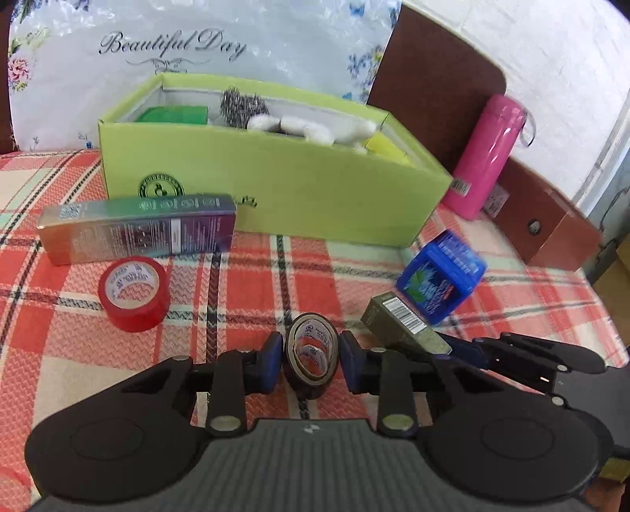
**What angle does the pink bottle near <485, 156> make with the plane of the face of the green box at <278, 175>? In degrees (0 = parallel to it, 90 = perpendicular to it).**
16°

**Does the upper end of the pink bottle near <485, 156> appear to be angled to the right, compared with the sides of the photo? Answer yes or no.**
yes

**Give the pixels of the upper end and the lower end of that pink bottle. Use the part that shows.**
<510, 98> and <456, 213>

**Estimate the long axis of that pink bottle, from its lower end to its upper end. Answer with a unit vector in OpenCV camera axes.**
x=0.34, y=-0.82, z=-0.46

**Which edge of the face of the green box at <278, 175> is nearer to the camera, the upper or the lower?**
the upper edge

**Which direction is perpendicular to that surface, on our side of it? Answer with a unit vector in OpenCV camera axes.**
x=0.15, y=0.75, z=-0.64

